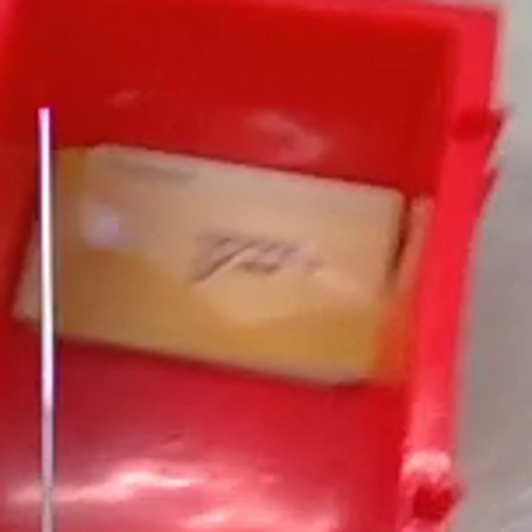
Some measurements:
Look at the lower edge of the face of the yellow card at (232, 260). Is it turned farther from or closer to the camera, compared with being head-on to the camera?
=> closer
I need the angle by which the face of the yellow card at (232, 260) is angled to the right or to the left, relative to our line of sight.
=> 3° right
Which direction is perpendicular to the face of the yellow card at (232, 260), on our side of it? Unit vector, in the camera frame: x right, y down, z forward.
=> [0.07, -0.43, -0.90]
